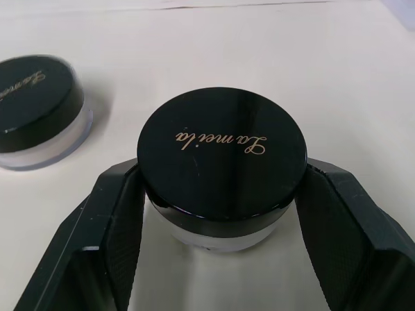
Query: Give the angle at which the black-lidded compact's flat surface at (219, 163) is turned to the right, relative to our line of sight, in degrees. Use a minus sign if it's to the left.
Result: 4
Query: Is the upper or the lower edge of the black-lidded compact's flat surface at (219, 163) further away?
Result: Upper
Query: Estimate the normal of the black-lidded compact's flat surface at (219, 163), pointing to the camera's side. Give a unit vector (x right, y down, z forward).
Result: [0.02, -0.57, -0.82]
